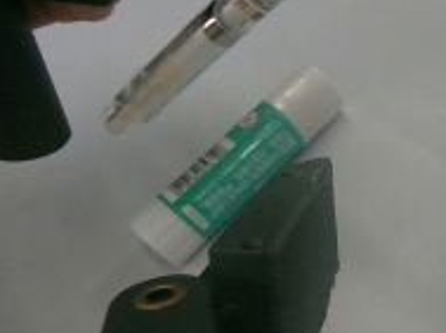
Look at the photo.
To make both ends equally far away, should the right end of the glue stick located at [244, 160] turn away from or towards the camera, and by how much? turn it 7° towards the camera
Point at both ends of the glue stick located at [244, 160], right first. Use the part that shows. [330, 83] and [150, 245]
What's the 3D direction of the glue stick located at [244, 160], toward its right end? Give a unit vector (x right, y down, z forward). x=0.72, y=-0.69, z=0.09
